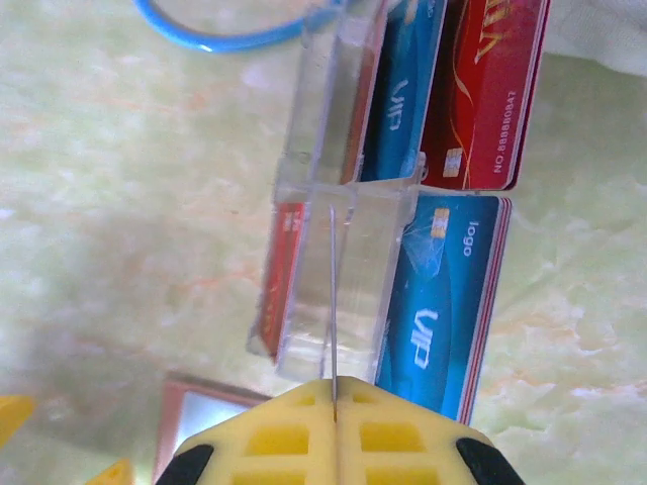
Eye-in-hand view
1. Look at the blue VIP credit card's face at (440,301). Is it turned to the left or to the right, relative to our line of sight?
to the left
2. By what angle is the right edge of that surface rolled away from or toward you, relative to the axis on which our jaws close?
62 degrees toward me
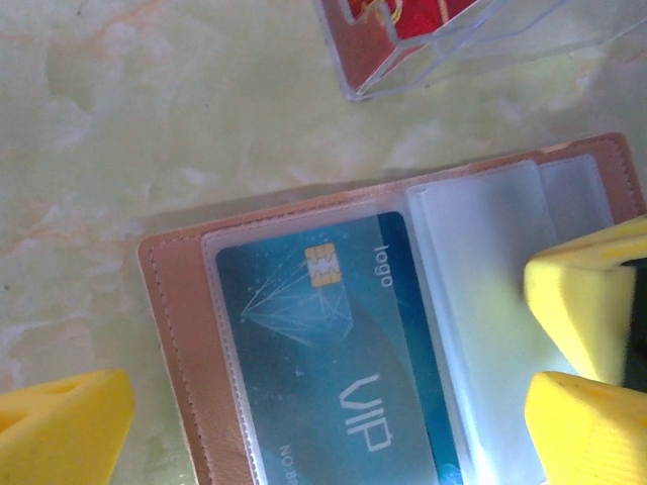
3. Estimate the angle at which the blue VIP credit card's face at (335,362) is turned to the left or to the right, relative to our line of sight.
10 degrees to the right
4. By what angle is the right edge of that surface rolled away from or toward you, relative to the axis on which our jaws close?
9 degrees away from me
